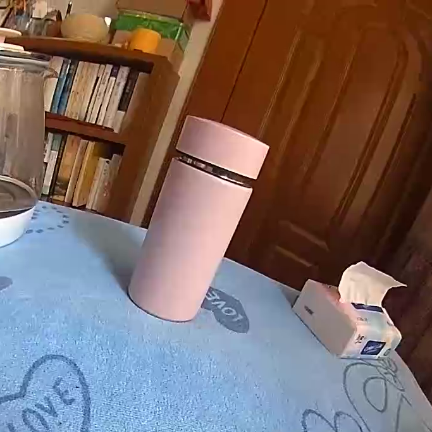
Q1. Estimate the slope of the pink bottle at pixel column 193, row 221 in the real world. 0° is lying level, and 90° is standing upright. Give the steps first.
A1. Ends: upper column 226, row 124; lower column 159, row 318
Axis, lower to upper (right, down, forward): x=0.35, y=-0.91, z=-0.21
Up: x=0.40, y=-0.90, z=-0.19
Result: 87°.

